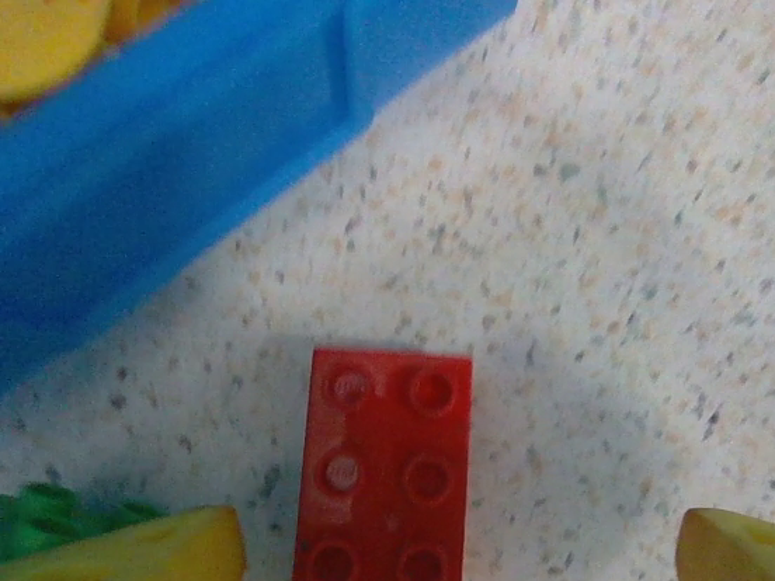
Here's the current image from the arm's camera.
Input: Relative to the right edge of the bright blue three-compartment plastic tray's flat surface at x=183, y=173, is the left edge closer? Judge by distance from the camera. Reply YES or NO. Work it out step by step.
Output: Normal (right, down, forward): x=0.63, y=0.74, z=-0.23
Result: YES
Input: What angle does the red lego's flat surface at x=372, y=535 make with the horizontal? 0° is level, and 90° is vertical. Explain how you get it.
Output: Normal (right, down, forward): x=-0.07, y=-0.22, z=-0.97
Up: x=-0.05, y=-0.23, z=-0.97
Result: 1 deg
